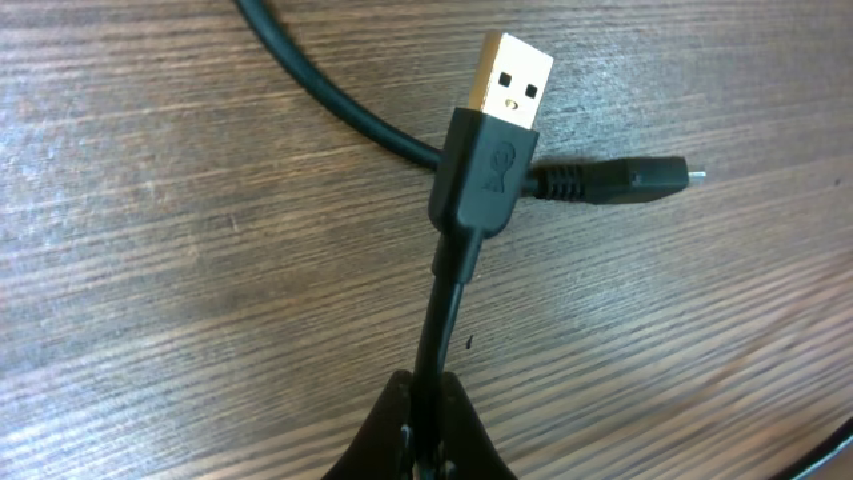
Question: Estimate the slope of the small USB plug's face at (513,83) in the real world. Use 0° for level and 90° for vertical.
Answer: 5 degrees

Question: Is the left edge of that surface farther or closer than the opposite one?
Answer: Closer

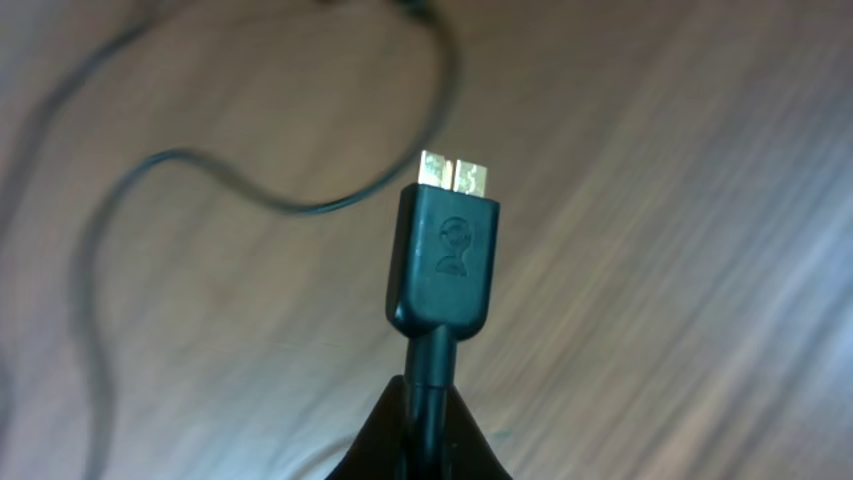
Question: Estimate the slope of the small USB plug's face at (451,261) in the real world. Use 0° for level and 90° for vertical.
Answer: 30 degrees

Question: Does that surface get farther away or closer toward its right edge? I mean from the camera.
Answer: Farther away

